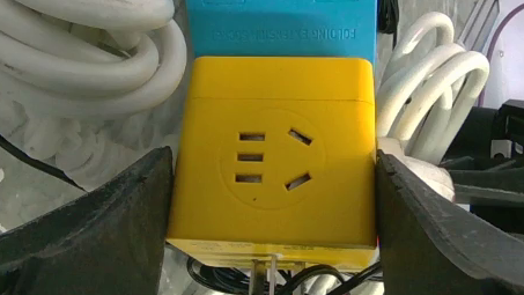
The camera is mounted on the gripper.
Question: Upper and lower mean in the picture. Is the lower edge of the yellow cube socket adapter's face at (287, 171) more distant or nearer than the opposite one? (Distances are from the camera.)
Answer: nearer

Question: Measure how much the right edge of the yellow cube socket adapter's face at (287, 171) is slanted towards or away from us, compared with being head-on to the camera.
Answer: 1 degree towards us

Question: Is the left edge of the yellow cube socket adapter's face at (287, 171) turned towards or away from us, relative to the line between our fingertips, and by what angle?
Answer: 0 degrees

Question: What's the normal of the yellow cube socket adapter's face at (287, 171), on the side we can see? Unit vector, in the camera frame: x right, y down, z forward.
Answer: x=-0.07, y=-0.31, z=-0.95

